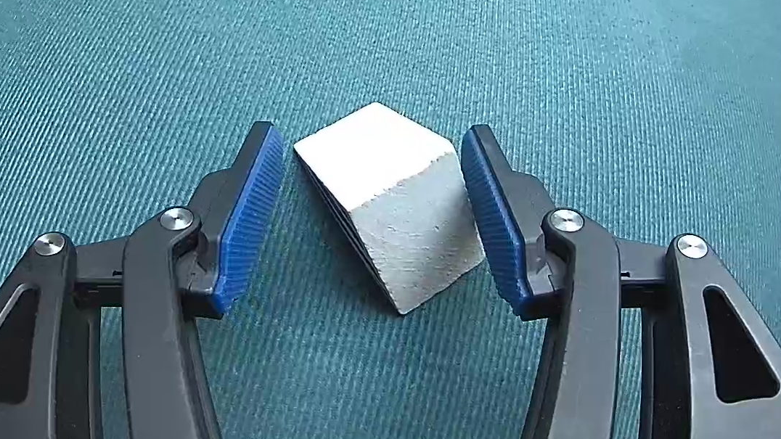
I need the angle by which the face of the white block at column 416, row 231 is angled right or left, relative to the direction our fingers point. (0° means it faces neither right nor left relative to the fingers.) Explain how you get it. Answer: Normal (right, down, forward): x=0.43, y=0.40, z=-0.81
Fingers: x=-0.05, y=-0.66, z=0.75
Result: Right by 23°.
